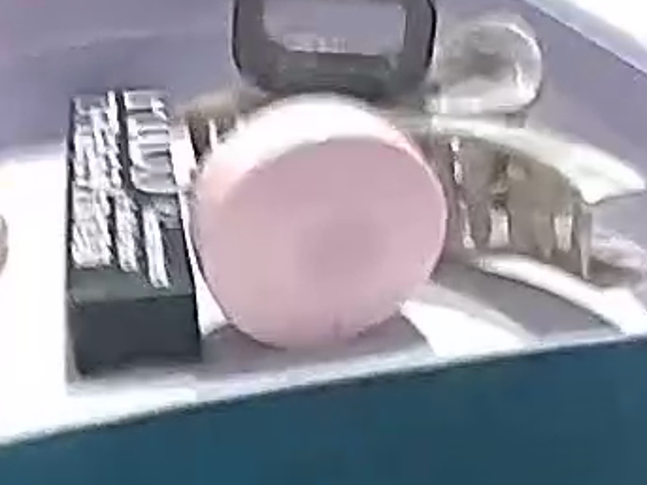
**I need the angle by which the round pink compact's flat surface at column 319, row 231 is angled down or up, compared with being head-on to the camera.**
Down by 23 deg.

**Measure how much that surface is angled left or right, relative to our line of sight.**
Right by 20 deg.

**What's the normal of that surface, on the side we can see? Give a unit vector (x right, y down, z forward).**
(0.32, 0.38, -0.87)

